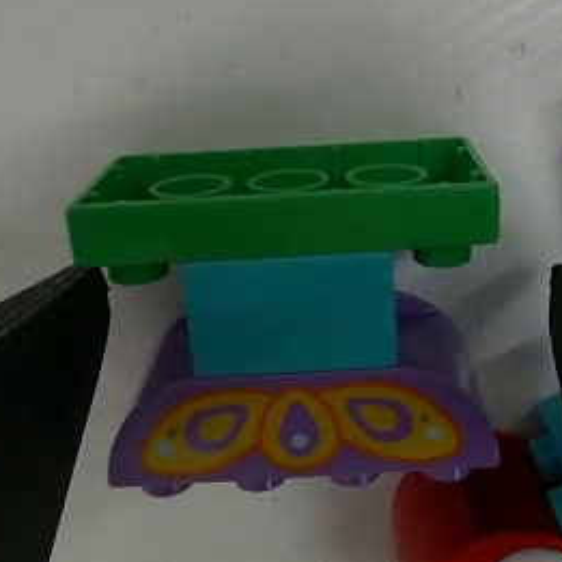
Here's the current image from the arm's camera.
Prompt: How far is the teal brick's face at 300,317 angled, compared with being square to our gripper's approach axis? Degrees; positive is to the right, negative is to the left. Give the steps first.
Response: Normal (right, down, forward): [0.00, 0.42, -0.91]
Fingers: [0.05, -0.84, 0.54]
Result: 6

